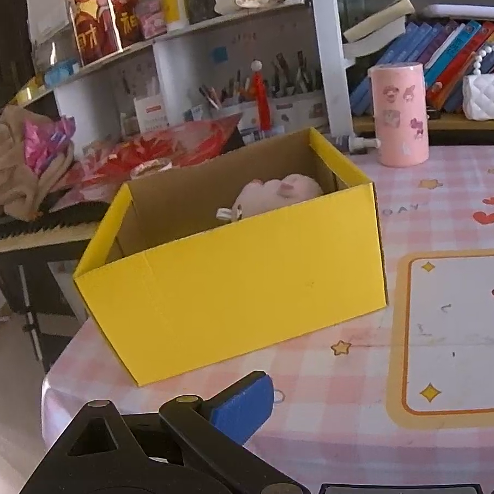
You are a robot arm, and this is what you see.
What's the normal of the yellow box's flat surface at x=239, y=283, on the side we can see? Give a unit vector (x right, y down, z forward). [0.09, 0.47, -0.88]
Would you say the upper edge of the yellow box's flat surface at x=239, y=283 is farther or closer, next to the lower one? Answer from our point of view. Closer
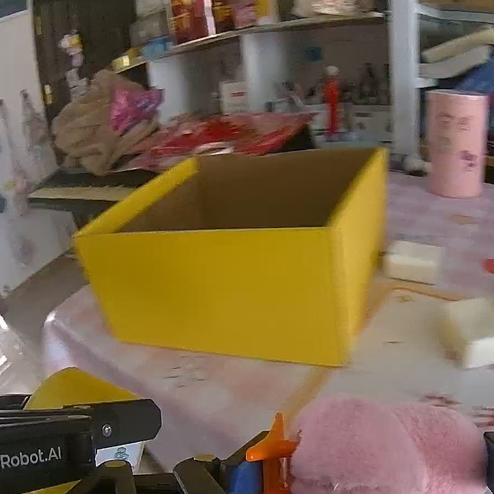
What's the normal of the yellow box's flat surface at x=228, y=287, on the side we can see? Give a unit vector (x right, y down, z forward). [-0.37, 0.48, -0.80]
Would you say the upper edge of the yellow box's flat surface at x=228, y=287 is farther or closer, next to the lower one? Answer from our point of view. Closer
